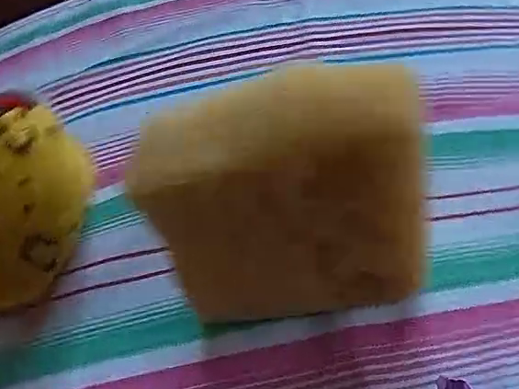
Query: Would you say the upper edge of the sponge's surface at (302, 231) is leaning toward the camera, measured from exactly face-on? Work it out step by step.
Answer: Normal (right, down, forward): (-0.04, 0.79, -0.61)
Result: yep
